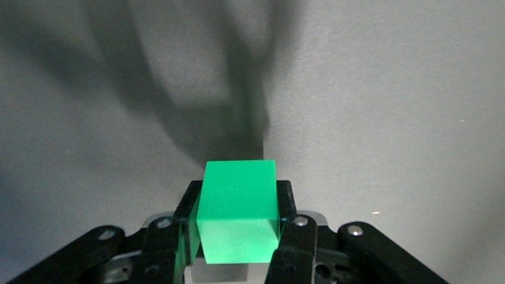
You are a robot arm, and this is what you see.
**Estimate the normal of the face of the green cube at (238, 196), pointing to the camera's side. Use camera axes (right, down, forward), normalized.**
(0.01, -0.71, -0.70)

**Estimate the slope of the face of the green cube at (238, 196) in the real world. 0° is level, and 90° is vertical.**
90°

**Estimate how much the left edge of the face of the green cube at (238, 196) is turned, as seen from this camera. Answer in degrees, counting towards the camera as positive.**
-2

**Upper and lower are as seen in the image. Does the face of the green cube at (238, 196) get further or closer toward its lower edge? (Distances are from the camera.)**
closer

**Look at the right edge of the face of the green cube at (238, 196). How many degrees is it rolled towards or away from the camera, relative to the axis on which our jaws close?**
away from the camera by 2°

